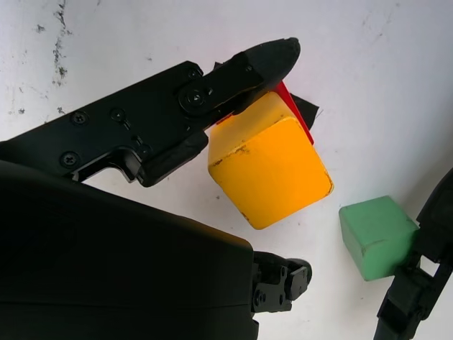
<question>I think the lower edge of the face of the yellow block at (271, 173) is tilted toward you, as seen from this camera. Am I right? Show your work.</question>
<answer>Normal (right, down, forward): [0.03, 0.46, -0.89]
Result: No.</answer>
